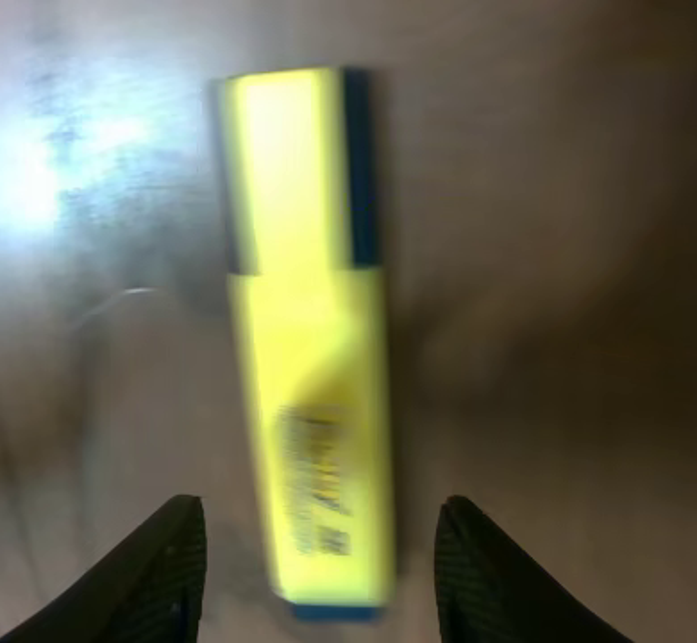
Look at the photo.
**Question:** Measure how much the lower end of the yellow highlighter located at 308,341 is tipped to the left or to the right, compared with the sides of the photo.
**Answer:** 5 deg right

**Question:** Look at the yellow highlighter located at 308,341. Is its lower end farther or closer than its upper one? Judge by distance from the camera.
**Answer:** farther

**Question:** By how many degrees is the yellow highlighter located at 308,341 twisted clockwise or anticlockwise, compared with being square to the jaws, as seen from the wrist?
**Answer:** 5 deg anticlockwise

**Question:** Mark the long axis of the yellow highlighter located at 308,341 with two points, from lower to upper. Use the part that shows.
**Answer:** 332,620 and 285,70

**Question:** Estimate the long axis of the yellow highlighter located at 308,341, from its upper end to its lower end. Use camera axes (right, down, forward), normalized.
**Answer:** (0.05, 0.94, 0.35)

